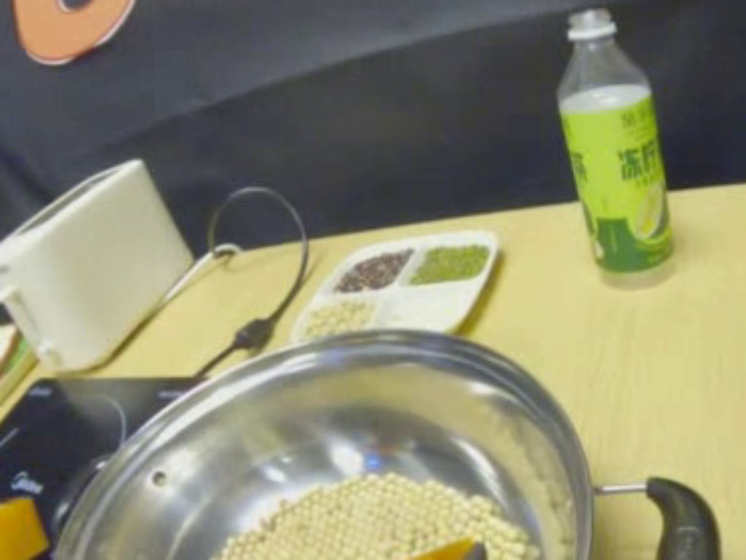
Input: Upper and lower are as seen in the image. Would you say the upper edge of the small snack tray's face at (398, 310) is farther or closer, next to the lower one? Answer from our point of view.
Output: farther
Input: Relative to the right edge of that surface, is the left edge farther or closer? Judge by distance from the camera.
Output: farther
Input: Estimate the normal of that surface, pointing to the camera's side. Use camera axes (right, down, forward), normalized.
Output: (-0.39, -0.81, -0.44)
